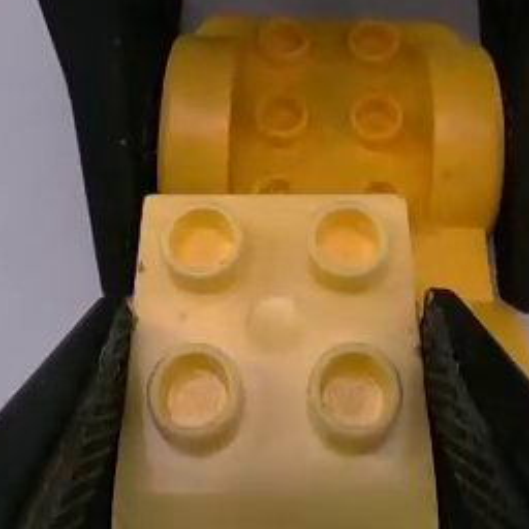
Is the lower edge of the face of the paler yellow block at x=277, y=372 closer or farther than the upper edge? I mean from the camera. Closer.
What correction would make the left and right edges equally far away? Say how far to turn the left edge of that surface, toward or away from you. Turn it 1° toward me.
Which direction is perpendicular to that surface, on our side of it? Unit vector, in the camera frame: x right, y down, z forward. (-0.02, -0.37, -0.93)
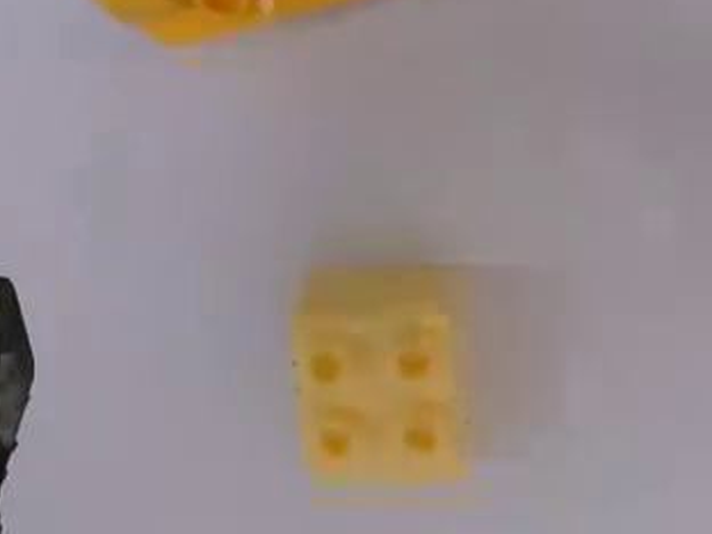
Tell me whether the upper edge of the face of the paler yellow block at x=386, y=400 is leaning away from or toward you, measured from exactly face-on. Toward.
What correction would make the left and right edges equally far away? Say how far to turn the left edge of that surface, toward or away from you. Turn it 6° toward me.
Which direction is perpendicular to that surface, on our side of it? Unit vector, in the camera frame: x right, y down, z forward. (-0.13, 0.39, -0.91)
